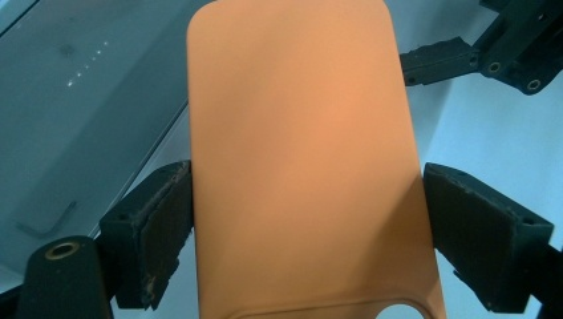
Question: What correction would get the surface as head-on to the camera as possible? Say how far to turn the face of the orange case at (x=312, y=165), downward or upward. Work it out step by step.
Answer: Normal (right, down, forward): (-0.01, -0.19, -0.98)
Result: turn it downward by 10 degrees

